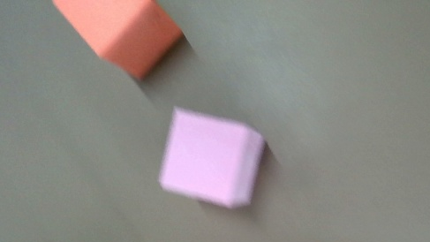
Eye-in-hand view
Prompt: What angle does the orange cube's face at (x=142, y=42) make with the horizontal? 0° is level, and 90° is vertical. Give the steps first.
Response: Normal (right, down, forward): x=0.63, y=0.70, z=-0.35
Up: x=-0.33, y=-0.17, z=-0.93
Result: 90°

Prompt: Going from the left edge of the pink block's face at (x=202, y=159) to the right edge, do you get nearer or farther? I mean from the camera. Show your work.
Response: Normal (right, down, forward): x=-0.32, y=-0.17, z=-0.93
Result: Nearer

